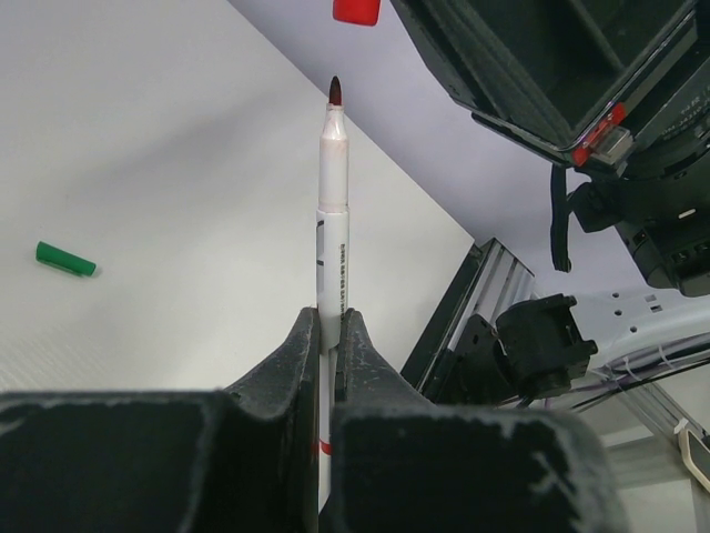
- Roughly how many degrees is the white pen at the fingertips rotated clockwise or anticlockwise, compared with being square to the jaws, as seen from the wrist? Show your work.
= Ends: upper [337, 77]; lower [325, 454]
Axis, lower to upper (right, down, forward): [0.05, -0.94, -0.34]
Fingers: [0.01, -0.76, 0.65]
Result: 4 degrees clockwise.
